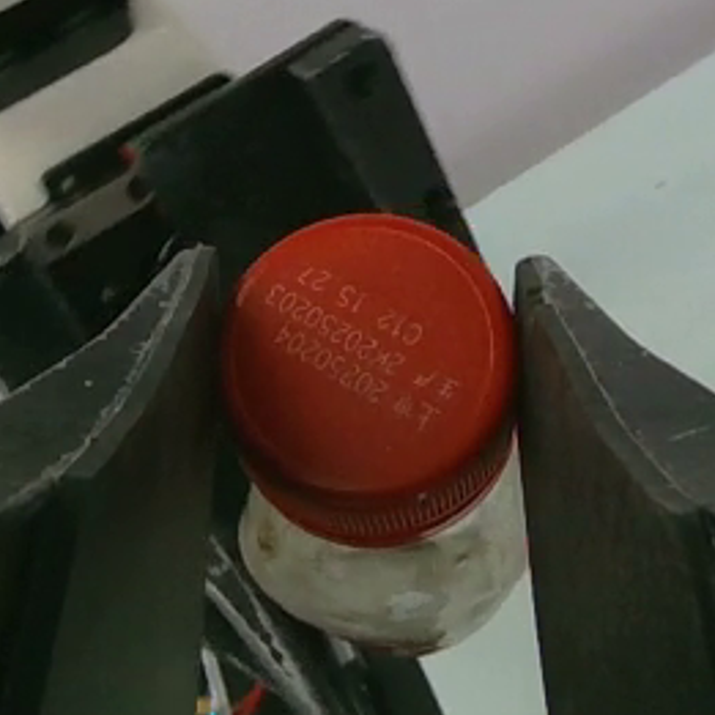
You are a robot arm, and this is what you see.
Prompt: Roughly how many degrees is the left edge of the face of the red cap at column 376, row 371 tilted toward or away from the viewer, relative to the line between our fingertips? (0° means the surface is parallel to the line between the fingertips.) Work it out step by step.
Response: Normal (right, down, forward): (-0.12, -0.37, -0.92)
Line between the fingertips: (1.00, 0.00, -0.03)
Result: away by 5 degrees

